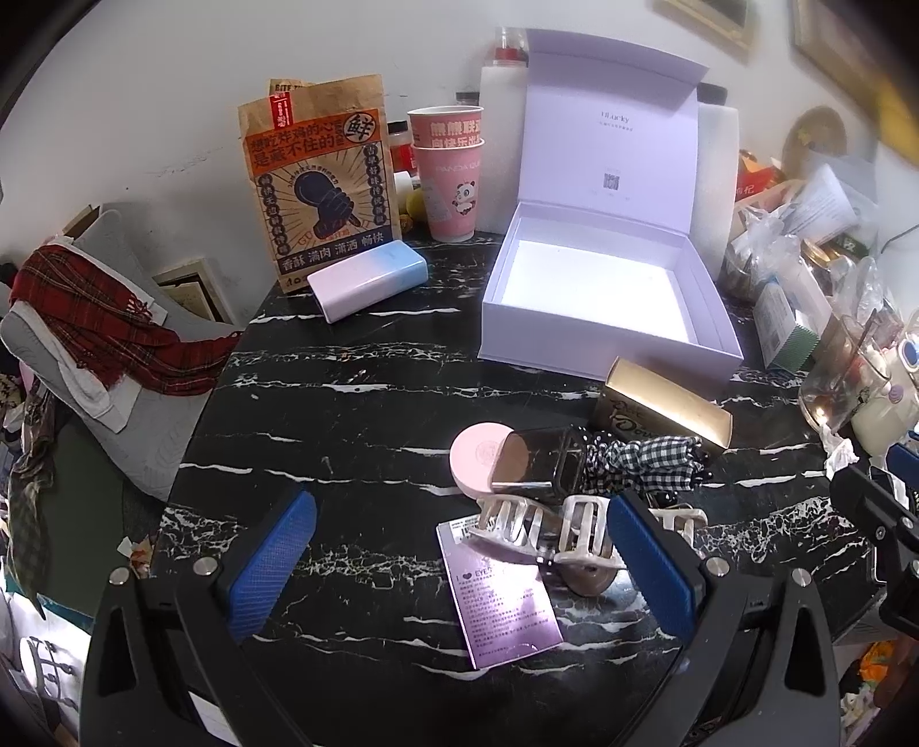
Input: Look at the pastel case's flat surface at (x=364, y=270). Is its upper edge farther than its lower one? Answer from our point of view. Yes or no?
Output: yes
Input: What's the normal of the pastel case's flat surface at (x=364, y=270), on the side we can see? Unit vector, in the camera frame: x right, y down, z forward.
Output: (-0.02, -0.63, -0.78)
